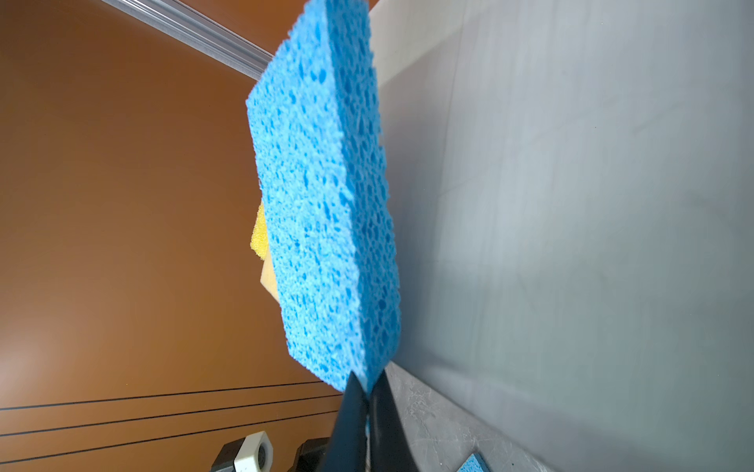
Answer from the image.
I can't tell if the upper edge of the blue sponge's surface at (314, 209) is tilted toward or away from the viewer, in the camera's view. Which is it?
Toward.
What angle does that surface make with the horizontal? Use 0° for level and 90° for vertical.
25°.
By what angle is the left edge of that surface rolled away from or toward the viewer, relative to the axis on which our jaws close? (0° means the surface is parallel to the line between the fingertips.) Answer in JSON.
{"direction": "away", "degrees": 46}
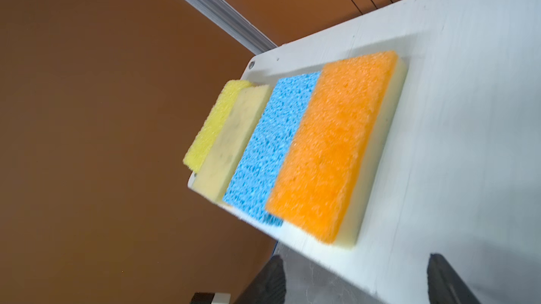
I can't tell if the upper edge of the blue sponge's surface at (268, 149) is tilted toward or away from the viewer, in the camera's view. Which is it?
Away.
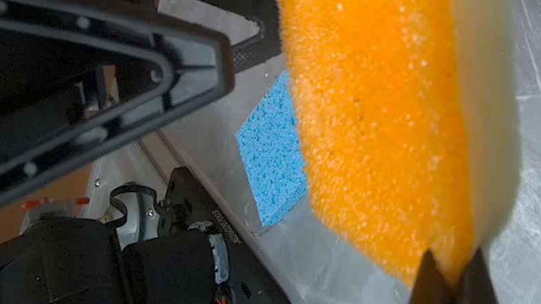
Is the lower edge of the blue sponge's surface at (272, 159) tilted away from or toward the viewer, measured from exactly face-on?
Away.
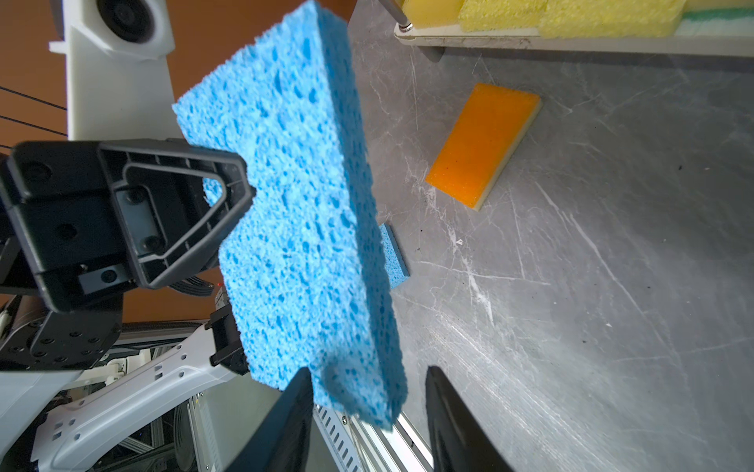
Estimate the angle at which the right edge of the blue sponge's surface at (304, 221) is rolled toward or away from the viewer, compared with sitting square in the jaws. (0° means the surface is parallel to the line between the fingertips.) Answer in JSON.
{"direction": "toward", "degrees": 30}
